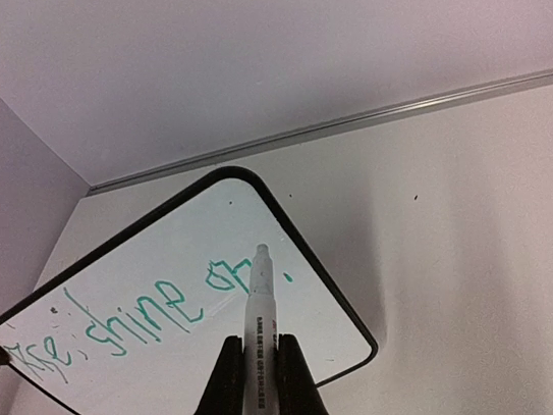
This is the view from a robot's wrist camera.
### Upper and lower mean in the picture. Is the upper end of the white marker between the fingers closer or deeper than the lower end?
deeper

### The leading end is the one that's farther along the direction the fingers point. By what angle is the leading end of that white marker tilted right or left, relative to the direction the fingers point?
right by 1°

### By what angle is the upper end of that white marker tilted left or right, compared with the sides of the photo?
right by 1°

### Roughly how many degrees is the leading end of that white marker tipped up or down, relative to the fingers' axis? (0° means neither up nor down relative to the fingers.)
down by 7°

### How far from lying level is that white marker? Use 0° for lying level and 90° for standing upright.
21°

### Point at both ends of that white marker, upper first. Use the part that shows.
[262, 244] and [260, 414]

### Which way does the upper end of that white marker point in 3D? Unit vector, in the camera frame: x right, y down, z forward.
x=-0.03, y=-0.43, z=0.90

